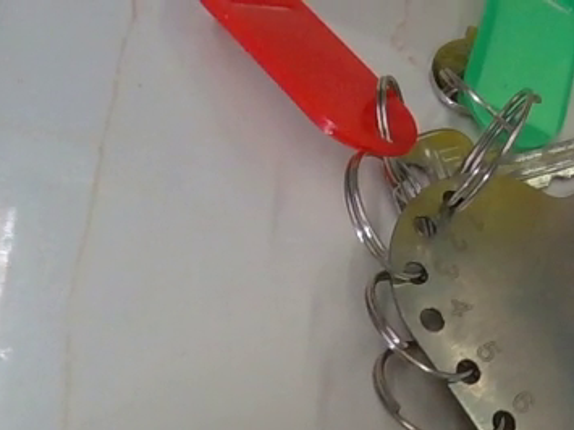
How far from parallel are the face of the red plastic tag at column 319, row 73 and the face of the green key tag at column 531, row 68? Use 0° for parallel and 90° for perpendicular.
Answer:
14 degrees
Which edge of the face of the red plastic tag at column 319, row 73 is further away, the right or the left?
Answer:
right
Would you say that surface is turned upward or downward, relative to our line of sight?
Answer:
up
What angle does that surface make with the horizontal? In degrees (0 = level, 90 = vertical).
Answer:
17 degrees
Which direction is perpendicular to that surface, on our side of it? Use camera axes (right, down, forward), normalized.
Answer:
(0.27, -0.61, -0.74)
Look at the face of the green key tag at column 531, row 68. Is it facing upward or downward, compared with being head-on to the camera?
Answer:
up
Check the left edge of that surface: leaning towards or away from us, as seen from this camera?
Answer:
towards
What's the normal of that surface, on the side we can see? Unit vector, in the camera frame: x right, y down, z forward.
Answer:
(0.18, -0.44, -0.88)
